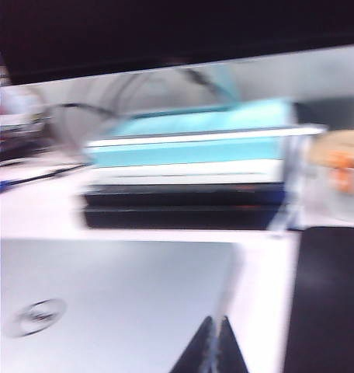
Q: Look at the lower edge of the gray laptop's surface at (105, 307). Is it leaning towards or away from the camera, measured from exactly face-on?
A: towards
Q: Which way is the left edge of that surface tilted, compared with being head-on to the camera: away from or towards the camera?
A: away
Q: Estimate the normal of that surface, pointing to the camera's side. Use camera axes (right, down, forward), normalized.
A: (-0.20, -0.88, -0.43)
